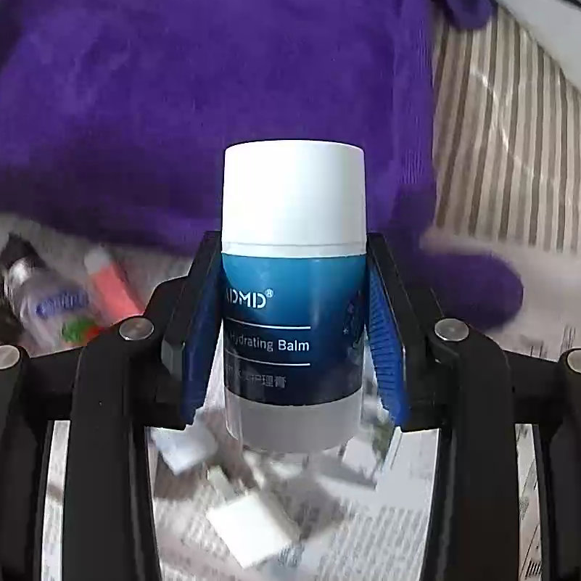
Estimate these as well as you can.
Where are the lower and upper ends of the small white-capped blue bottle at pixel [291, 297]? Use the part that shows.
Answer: [298, 452] and [285, 140]
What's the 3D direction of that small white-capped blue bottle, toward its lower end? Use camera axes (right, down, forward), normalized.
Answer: [0.04, 1.00, 0.03]
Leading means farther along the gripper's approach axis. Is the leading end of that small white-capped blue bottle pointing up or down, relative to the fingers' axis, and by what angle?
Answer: up by 57 deg
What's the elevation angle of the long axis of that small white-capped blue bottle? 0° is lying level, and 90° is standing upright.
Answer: 12 deg
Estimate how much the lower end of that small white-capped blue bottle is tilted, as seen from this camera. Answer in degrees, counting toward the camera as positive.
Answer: -3
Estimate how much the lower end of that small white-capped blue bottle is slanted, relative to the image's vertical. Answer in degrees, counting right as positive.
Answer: 2
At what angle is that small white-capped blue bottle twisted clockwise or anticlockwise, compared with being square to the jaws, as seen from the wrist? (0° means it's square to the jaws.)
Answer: anticlockwise by 3 deg
